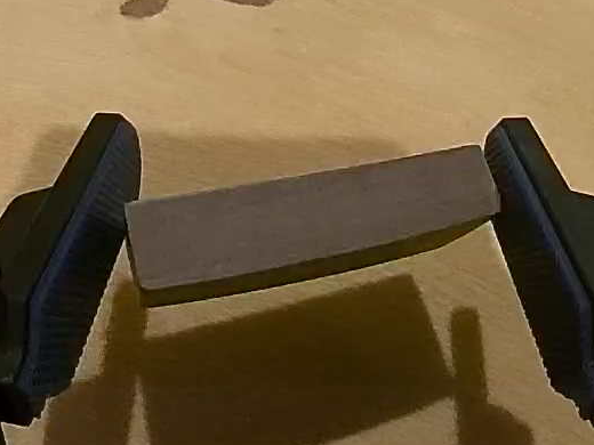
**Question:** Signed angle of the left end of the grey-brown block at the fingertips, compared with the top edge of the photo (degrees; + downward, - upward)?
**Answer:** 12

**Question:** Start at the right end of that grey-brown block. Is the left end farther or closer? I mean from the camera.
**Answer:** Closer.

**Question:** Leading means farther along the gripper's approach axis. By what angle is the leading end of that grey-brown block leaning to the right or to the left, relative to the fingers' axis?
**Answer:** 74 deg right.

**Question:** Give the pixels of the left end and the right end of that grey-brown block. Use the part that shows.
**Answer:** (x=130, y=259) and (x=494, y=182)

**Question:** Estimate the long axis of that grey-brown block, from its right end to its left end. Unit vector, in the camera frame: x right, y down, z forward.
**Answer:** [-0.96, 0.20, -0.18]

